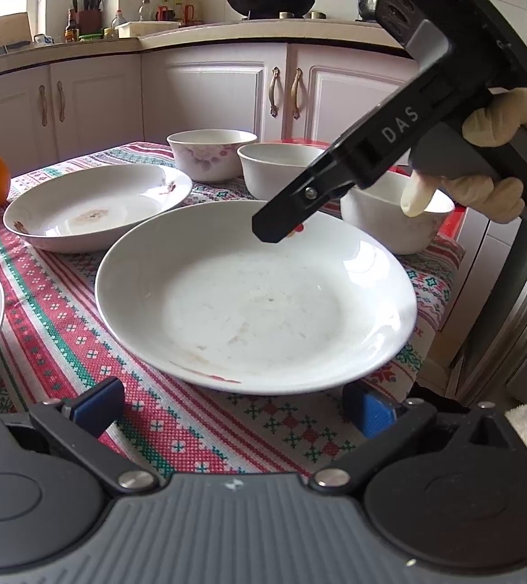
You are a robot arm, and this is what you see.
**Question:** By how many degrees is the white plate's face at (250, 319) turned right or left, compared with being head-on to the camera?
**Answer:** 4 degrees right

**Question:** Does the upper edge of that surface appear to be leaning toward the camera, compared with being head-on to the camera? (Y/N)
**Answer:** N

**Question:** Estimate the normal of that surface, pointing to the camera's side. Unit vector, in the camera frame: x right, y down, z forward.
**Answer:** x=0.07, y=-0.80, z=-0.59

